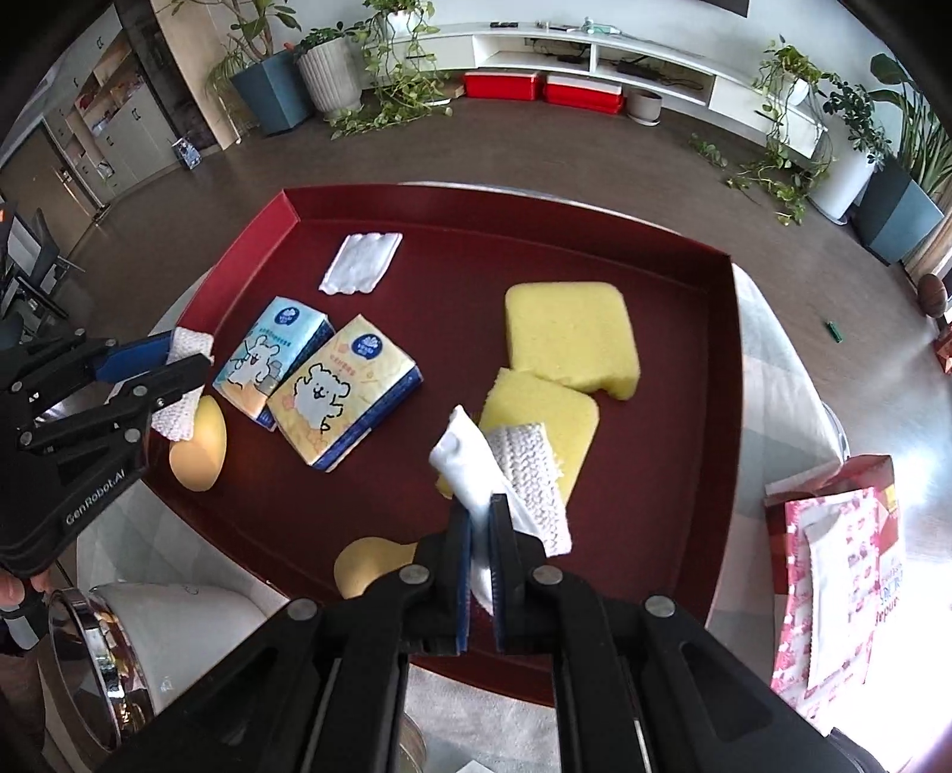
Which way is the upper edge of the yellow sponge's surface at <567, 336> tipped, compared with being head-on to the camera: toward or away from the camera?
Away from the camera
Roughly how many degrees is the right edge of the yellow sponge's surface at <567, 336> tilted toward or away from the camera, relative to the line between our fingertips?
Toward the camera by 5 degrees
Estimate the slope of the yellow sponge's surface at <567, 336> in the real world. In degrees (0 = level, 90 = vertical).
3 degrees
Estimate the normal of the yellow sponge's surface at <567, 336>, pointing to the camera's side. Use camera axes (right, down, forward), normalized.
x=-0.09, y=-0.38, z=-0.92
